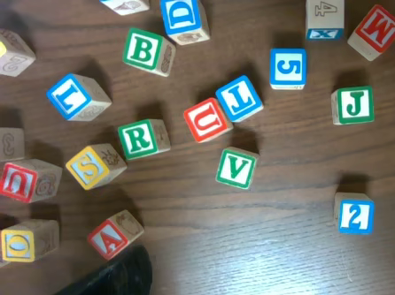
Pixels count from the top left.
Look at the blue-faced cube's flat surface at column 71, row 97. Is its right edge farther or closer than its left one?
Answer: closer
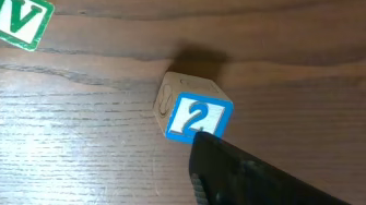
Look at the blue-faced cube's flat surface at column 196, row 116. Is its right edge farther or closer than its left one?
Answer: farther
